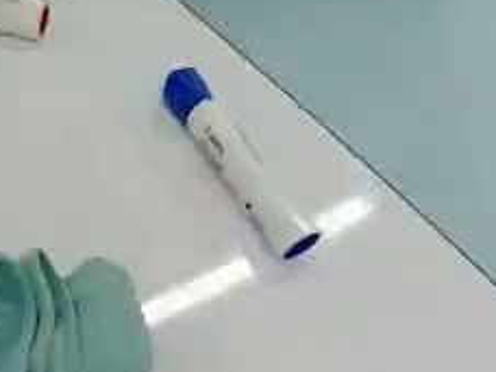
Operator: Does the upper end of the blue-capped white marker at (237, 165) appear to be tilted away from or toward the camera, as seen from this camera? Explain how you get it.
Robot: Ends: upper (171, 74); lower (301, 254)
Axis, lower to upper (right, down, forward): [-0.53, -0.72, 0.44]
Result: away from the camera
